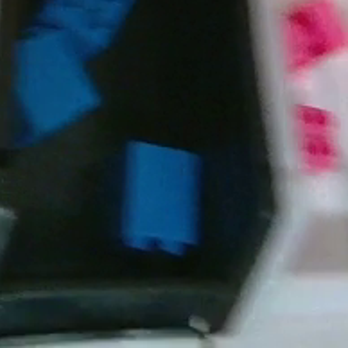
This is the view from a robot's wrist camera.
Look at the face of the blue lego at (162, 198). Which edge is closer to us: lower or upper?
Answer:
Lower
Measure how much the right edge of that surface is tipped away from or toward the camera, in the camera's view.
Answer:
29 deg away
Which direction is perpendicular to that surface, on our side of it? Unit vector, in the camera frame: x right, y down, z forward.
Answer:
[0.49, -0.17, -0.86]
